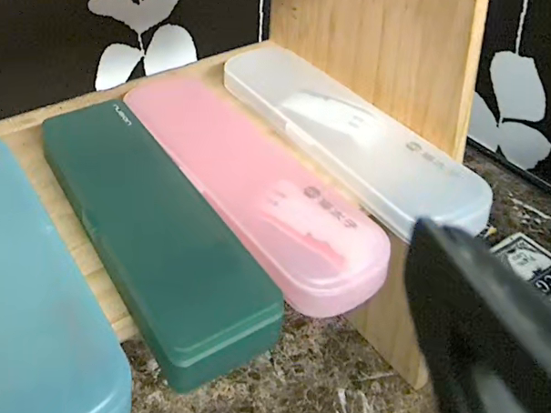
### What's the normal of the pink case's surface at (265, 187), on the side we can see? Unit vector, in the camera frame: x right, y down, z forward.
(0.09, -0.76, -0.65)

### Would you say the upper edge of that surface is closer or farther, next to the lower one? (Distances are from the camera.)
Farther

